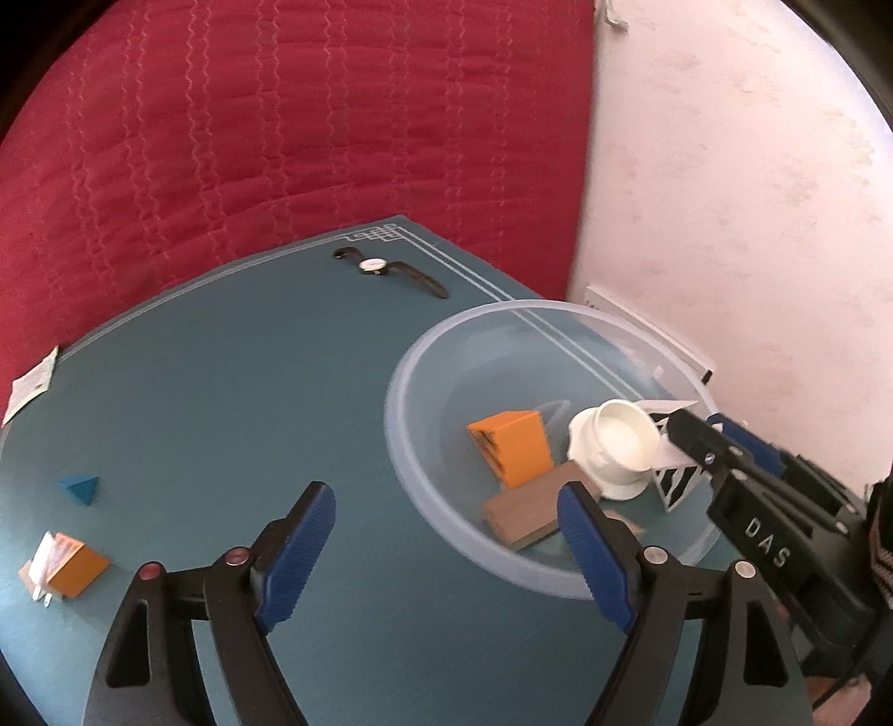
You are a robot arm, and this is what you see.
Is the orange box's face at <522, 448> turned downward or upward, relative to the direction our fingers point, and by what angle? 24° up
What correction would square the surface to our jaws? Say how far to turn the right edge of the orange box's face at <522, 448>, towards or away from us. turn it 10° towards us
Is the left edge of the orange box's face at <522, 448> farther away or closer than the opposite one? closer
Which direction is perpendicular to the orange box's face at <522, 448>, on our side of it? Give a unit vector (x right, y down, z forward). [0.18, -0.24, -0.96]
